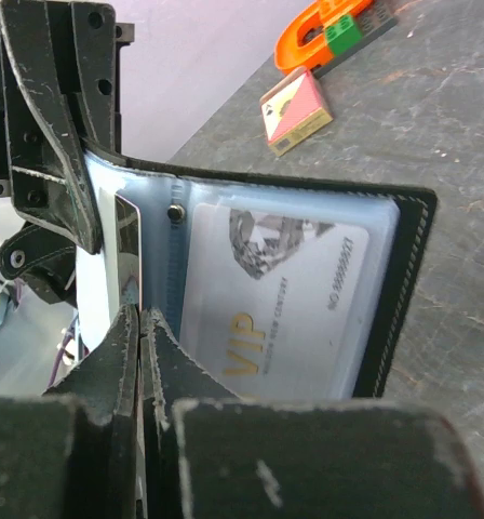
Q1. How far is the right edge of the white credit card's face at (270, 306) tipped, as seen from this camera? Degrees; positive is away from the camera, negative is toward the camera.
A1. -5

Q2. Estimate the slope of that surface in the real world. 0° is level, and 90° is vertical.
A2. 69 degrees

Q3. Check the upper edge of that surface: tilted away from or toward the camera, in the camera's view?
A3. toward

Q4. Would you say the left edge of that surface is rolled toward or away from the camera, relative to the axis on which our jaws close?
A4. away

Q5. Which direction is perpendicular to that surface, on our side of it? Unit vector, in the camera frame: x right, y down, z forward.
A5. [-0.13, 0.43, -0.89]

